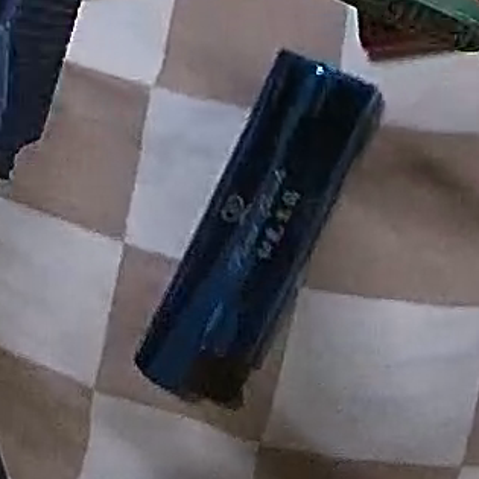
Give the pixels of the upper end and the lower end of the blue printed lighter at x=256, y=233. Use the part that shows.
x=332, y=66 and x=176, y=394
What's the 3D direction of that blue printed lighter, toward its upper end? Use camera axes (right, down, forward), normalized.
[0.39, -0.89, -0.22]
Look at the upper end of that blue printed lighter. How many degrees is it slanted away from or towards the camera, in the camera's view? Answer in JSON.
{"direction": "towards", "degrees": 12}
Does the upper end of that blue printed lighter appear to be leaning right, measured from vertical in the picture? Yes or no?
yes
